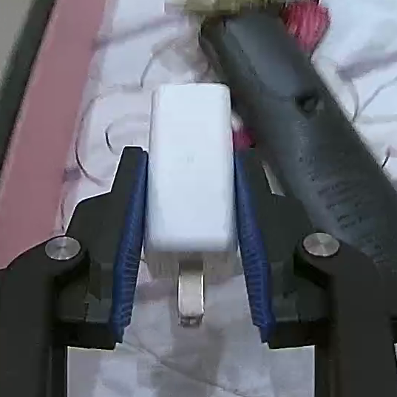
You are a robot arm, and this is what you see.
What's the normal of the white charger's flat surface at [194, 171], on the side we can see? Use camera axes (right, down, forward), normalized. (0.01, -0.37, -0.93)
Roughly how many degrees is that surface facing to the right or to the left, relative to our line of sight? 0 degrees.
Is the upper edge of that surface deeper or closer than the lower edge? Deeper.
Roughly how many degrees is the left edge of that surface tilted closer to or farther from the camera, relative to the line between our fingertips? 1 degree farther.
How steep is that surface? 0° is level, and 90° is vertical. 4 degrees.
